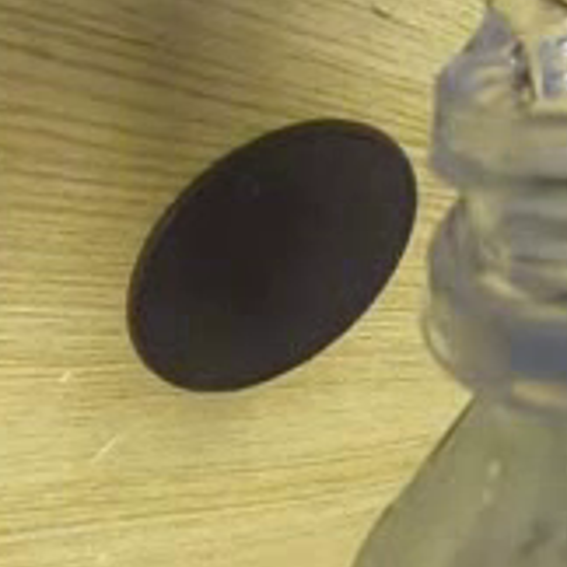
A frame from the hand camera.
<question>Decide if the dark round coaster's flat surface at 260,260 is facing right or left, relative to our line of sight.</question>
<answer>right</answer>
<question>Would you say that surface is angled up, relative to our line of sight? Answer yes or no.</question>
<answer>no</answer>
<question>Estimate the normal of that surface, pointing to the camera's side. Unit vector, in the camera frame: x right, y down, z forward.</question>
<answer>(0.50, 0.58, -0.64)</answer>
